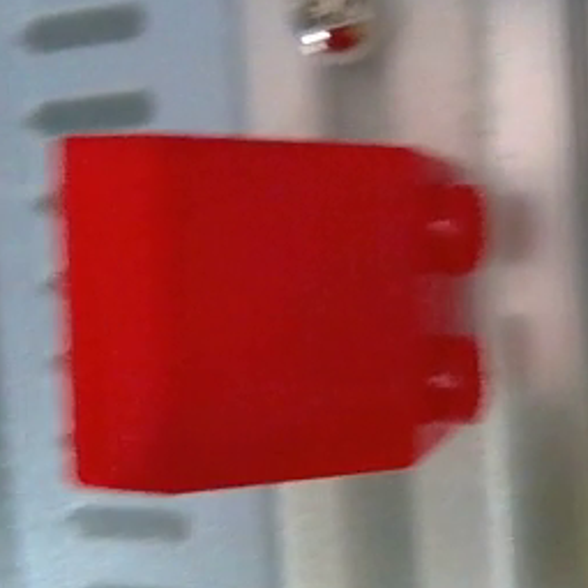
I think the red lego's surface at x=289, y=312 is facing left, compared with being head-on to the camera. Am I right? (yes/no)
No
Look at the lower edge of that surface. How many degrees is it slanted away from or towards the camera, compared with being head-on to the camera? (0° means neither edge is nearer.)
Away by 2°
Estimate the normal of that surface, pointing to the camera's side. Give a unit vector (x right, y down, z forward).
x=0.38, y=0.01, z=-0.92
